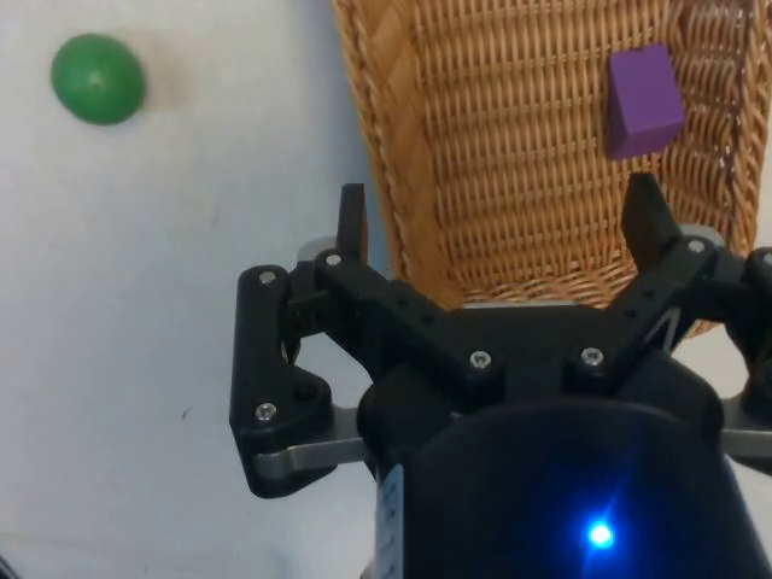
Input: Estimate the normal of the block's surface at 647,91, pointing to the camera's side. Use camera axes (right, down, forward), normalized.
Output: (-0.12, 0.00, -0.99)
